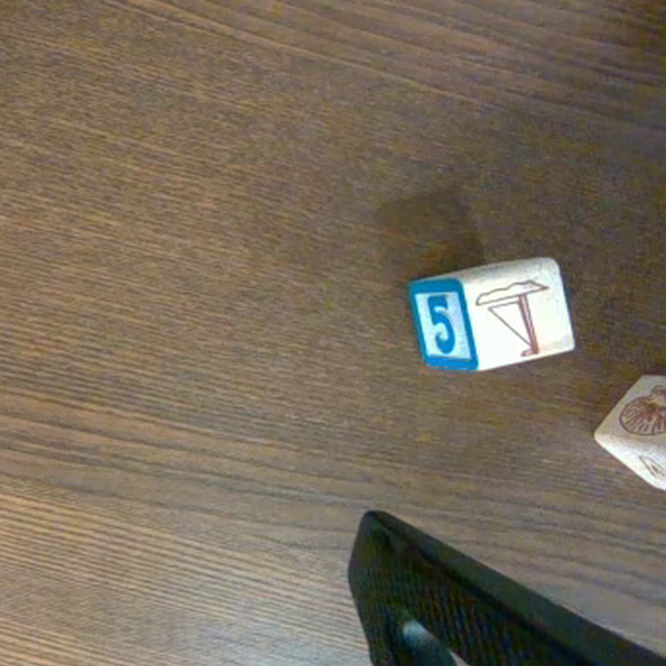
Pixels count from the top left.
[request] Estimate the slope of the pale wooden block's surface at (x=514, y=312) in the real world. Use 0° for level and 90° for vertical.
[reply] 1 degree.
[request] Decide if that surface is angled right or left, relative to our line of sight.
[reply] Right.
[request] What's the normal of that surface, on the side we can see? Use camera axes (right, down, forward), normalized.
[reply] x=0.39, y=0.01, z=-0.92
